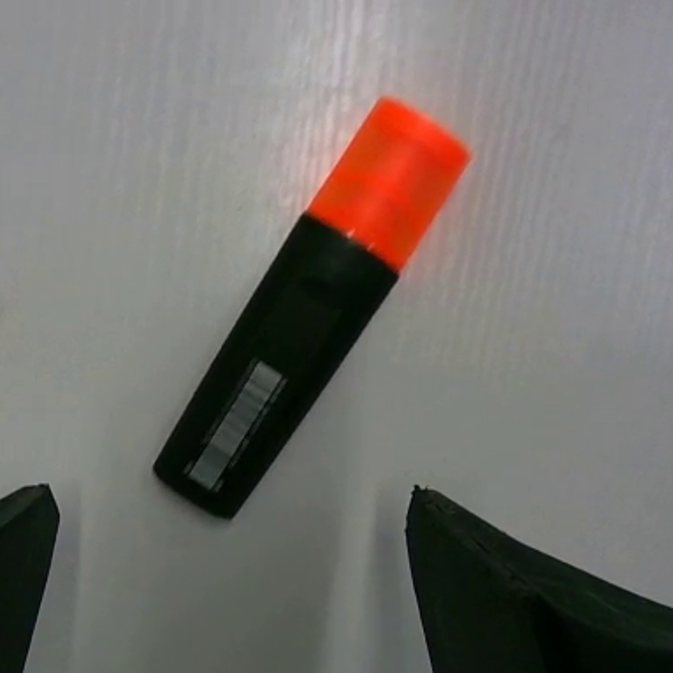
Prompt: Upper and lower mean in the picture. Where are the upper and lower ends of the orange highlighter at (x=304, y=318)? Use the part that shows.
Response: (x=431, y=120) and (x=187, y=499)

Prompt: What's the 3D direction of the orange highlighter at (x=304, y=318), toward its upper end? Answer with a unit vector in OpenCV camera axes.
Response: (0.54, -0.84, 0.03)

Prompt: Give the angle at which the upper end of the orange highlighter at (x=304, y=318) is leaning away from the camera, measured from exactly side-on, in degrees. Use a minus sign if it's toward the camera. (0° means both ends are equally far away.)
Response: 2

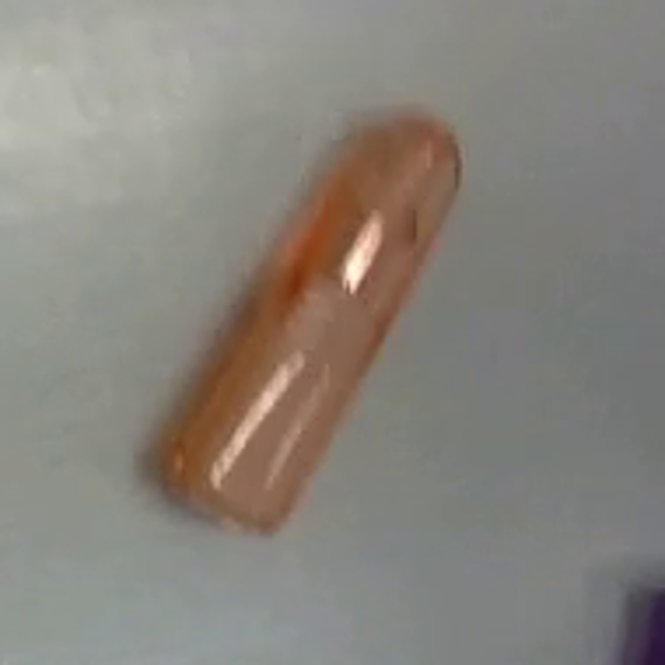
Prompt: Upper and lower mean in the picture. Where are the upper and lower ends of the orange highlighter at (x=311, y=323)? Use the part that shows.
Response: (x=424, y=115) and (x=207, y=514)

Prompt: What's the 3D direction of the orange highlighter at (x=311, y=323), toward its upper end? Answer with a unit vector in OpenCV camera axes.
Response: (0.43, -0.87, 0.24)

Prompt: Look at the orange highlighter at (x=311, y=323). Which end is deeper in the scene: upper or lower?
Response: The upper end

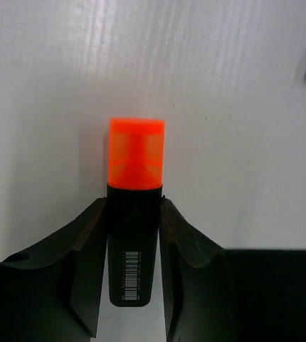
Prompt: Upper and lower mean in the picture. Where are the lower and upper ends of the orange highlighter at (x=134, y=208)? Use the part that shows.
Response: (x=130, y=306) and (x=138, y=118)

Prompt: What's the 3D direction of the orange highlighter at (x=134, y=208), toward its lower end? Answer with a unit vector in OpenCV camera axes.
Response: (-0.06, 0.97, 0.26)

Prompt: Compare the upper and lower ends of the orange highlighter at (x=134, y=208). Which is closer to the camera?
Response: The upper end

